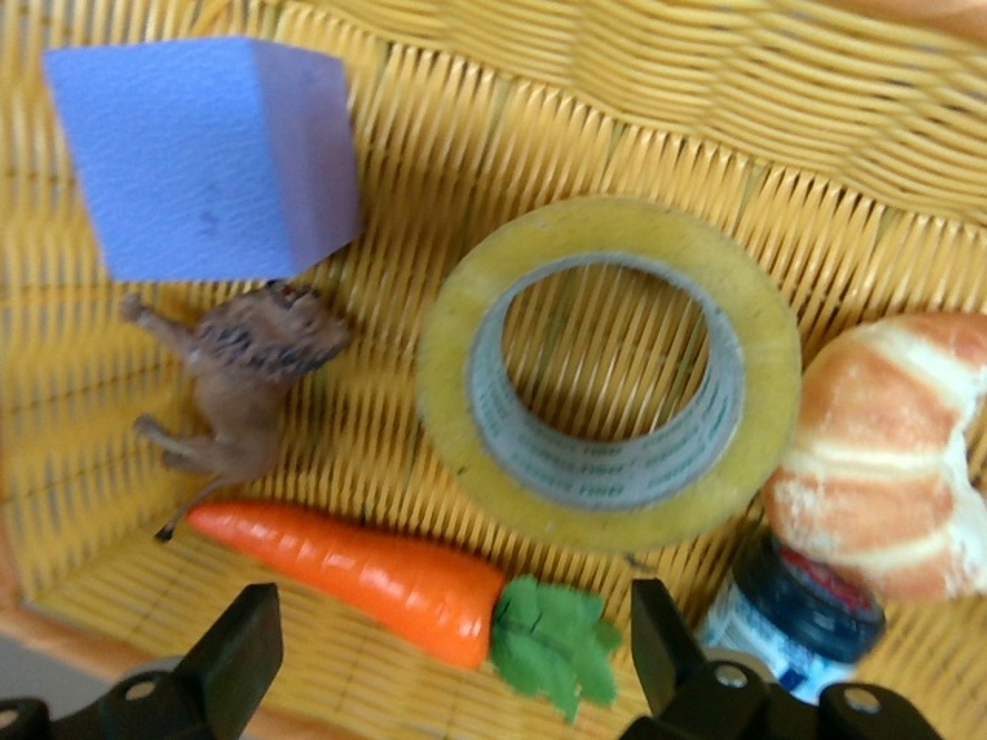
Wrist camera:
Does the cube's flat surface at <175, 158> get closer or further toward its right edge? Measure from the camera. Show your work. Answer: Normal (right, down, forward): (-0.08, 0.35, -0.93)
Result: Closer
